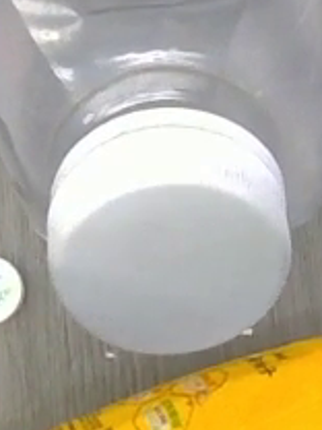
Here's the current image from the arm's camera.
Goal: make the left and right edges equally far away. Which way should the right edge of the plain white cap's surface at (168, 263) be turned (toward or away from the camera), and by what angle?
turn it 3° toward the camera
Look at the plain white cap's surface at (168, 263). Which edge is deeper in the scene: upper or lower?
the lower edge
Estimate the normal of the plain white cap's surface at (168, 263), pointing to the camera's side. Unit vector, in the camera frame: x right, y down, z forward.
[0.03, 0.57, -0.82]
